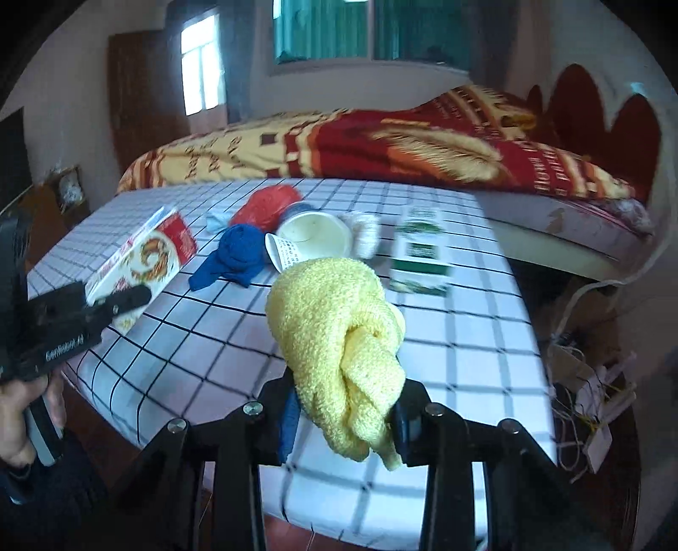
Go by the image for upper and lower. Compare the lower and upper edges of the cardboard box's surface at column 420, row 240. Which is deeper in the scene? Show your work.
Normal (right, down, forward): (-0.08, -0.77, -0.63)
Result: the upper edge

